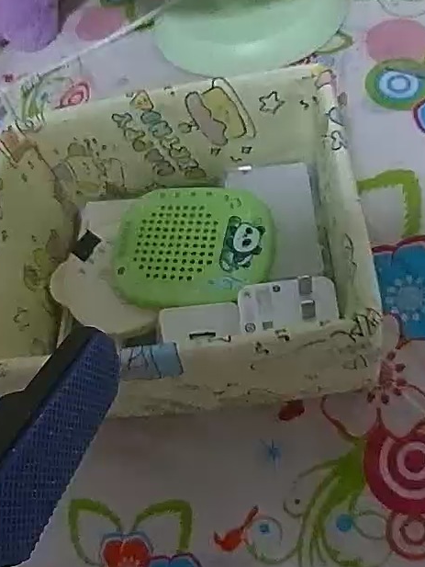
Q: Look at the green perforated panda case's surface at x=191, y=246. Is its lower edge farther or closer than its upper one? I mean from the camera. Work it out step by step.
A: Normal (right, down, forward): x=-0.24, y=-0.41, z=-0.88
Result: closer
